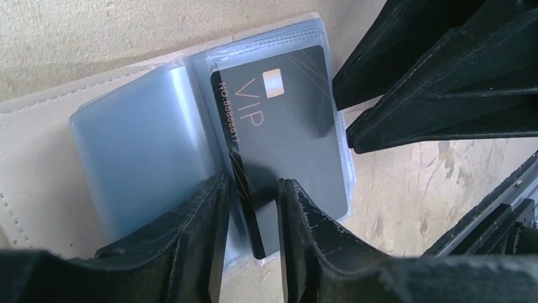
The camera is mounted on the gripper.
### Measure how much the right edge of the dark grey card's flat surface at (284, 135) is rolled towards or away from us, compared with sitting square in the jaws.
31 deg away

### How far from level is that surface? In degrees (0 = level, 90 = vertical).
9 deg

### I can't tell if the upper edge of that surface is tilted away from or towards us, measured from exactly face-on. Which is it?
towards

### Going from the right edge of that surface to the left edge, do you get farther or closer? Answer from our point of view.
closer

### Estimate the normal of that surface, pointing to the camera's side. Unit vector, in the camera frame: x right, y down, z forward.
[0.52, 0.17, -0.84]

